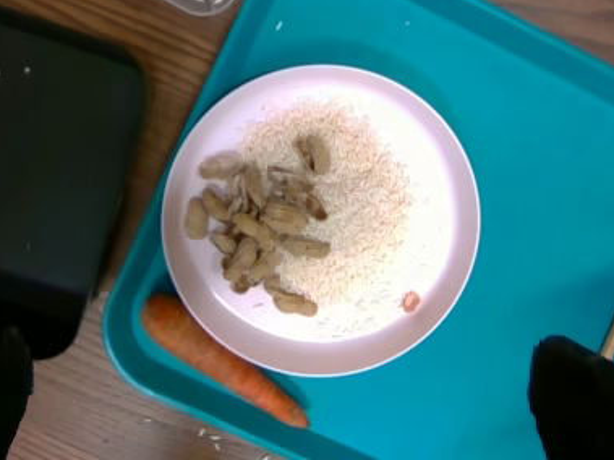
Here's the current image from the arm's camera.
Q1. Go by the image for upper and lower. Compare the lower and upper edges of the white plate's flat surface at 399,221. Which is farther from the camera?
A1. The lower edge.

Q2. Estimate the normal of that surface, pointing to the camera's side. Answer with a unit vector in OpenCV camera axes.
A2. x=0.05, y=0.26, z=-0.97

